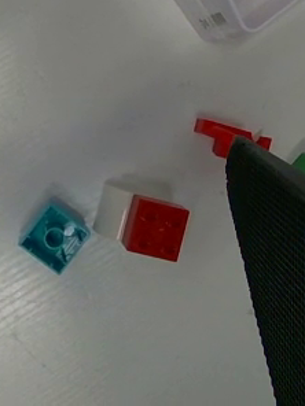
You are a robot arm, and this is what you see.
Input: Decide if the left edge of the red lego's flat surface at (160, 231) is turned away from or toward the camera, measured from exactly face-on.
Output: toward
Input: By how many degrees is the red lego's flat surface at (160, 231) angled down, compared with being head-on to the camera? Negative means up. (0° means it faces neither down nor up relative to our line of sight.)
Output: 8
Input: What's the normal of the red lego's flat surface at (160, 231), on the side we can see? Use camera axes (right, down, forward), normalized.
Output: (0.28, 0.08, -0.96)
